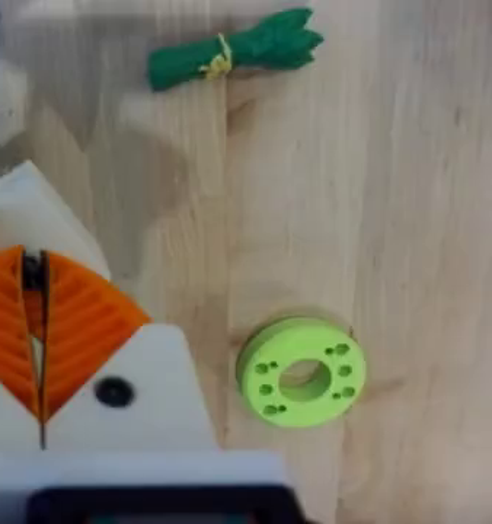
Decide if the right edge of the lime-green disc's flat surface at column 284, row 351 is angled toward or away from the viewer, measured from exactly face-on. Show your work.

Normal (right, down, forward): (0.32, 0.34, -0.88)
Result: away

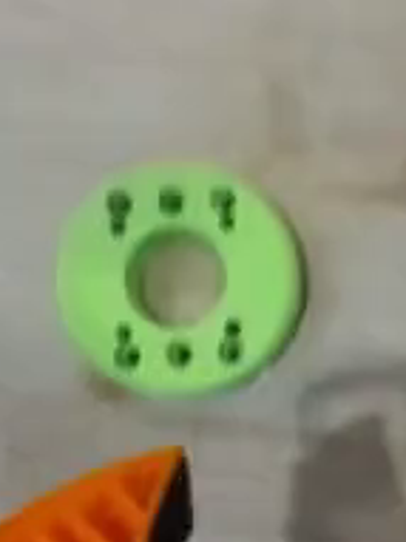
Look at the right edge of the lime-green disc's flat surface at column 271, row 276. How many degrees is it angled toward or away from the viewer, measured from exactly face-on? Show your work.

Normal (right, down, forward): (-0.22, -0.18, -0.96)
Result: toward by 9 deg

